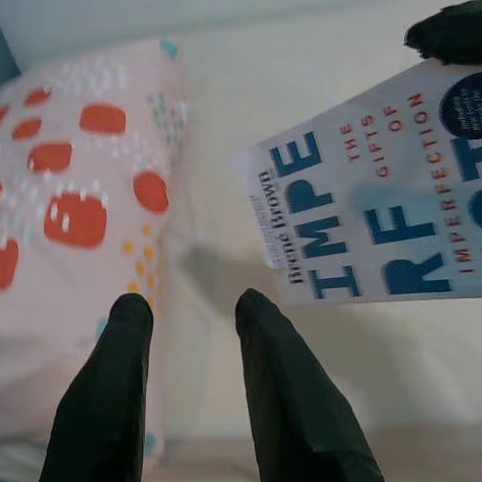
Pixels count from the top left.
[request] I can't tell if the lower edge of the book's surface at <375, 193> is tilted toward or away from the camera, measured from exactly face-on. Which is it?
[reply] away
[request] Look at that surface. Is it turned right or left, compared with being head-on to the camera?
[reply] left
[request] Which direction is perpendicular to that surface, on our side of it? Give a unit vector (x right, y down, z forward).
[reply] (-0.67, 0.29, -0.68)
